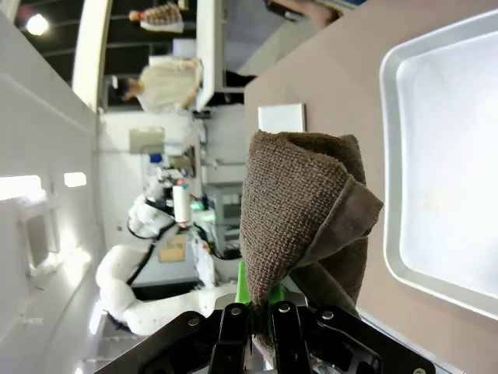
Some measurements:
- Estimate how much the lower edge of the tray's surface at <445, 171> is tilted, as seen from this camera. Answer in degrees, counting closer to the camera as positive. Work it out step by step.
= Normal (right, down, forward): [-0.94, 0.06, -0.34]
Result: -1
